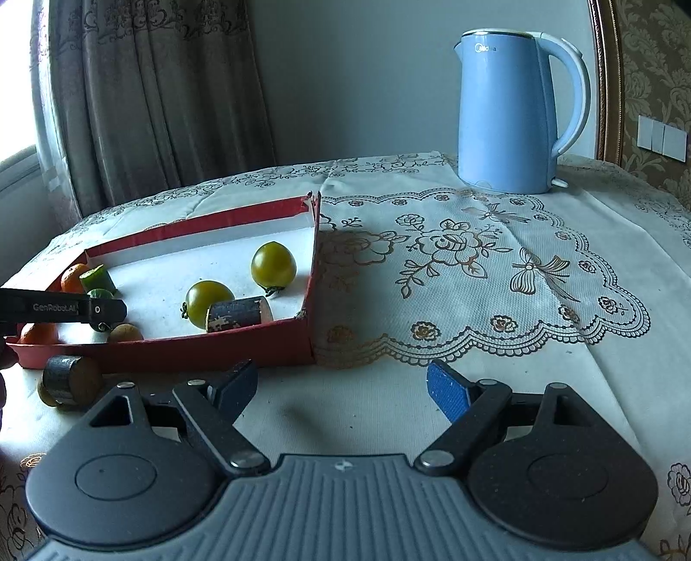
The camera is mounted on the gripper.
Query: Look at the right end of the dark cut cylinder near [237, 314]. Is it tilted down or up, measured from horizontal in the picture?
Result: up
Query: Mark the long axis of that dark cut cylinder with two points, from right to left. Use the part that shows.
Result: [271, 308] and [204, 320]
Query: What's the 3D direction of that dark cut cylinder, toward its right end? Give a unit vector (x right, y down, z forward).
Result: (0.98, -0.18, 0.11)
